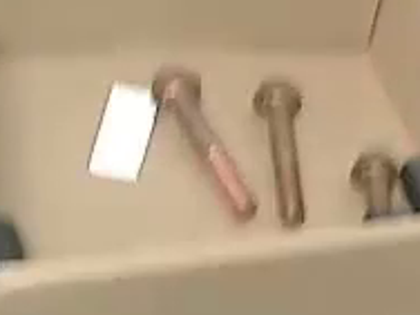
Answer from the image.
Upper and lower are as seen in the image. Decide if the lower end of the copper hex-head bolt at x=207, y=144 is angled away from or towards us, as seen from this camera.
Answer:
towards
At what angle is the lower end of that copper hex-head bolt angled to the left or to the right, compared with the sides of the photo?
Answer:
right by 30°
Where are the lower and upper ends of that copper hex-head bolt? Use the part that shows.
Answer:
x=250, y=218 and x=163, y=67
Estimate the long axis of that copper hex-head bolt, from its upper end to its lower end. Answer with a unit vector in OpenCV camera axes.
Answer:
(0.39, 0.74, -0.55)
